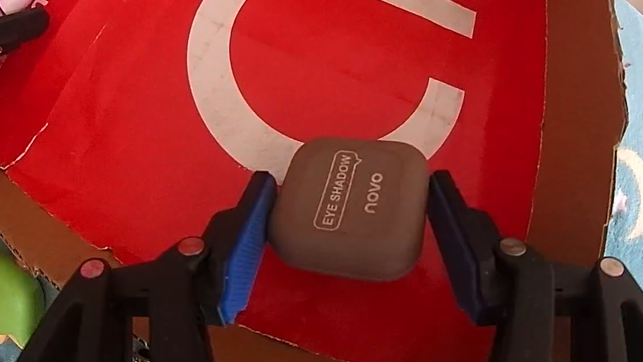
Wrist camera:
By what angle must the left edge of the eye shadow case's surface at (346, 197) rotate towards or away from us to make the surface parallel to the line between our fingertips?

Turn it towards us by 5 degrees.

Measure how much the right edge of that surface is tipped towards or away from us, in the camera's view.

Towards by 6 degrees.

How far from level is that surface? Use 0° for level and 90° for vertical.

26 degrees.

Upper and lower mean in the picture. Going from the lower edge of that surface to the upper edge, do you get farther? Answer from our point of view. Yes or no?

Yes.

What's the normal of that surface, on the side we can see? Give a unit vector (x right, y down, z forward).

x=-0.14, y=-0.48, z=-0.86

